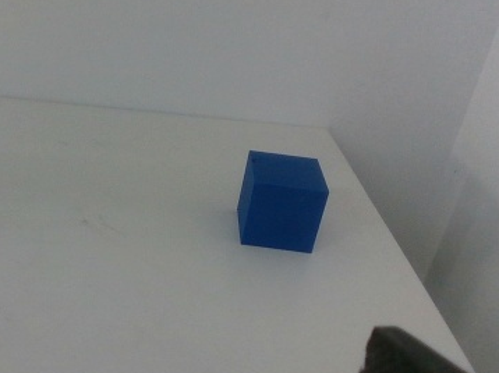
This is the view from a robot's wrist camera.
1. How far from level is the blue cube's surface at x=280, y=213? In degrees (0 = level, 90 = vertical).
85 deg
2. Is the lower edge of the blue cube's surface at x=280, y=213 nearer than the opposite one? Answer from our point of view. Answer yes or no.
no
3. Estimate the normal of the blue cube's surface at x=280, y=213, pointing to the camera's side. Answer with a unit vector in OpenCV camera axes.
(0.07, 0.54, -0.84)
